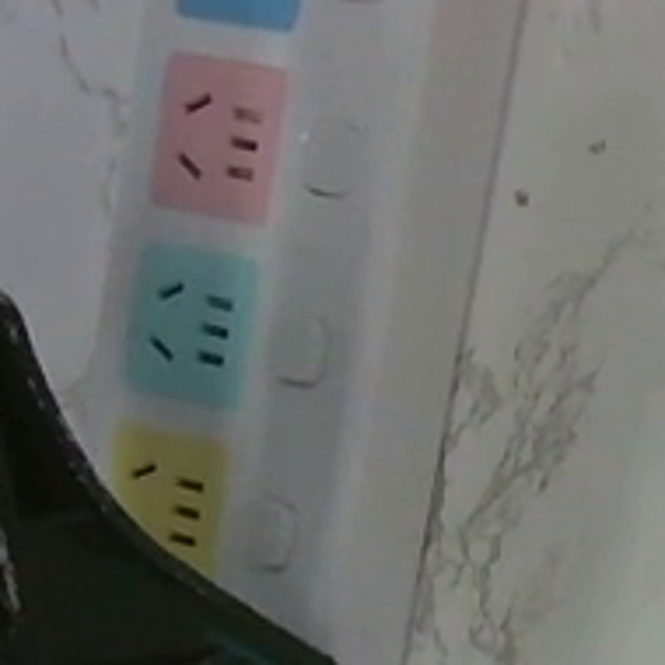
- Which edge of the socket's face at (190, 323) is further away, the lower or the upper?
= upper
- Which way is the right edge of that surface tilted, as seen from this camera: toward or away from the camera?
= toward
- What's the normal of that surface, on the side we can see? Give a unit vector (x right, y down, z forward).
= x=-0.67, y=-0.23, z=-0.70
